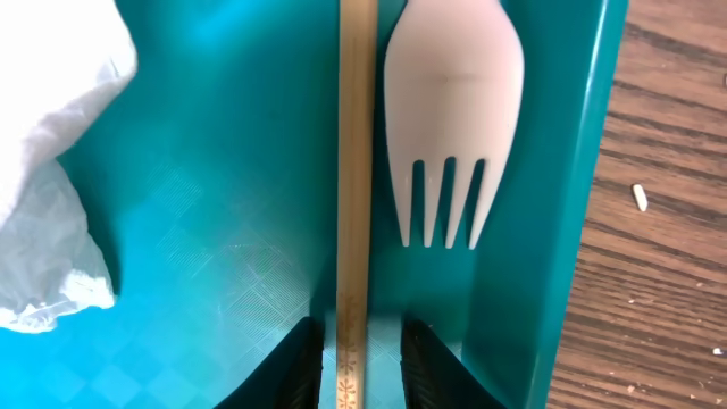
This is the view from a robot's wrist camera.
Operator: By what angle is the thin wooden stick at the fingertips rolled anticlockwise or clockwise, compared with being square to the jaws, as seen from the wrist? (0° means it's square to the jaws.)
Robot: 1 degree clockwise
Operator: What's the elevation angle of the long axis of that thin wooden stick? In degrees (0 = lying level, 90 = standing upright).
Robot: 0 degrees
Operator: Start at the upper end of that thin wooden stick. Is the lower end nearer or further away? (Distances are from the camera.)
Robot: further away
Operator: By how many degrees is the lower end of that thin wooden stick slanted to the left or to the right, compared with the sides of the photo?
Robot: 1 degree left
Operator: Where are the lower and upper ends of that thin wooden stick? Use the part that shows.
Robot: 349,408 and 359,0
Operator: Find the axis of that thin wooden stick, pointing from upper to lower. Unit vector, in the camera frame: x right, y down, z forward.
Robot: (-0.03, 0.96, 0.28)
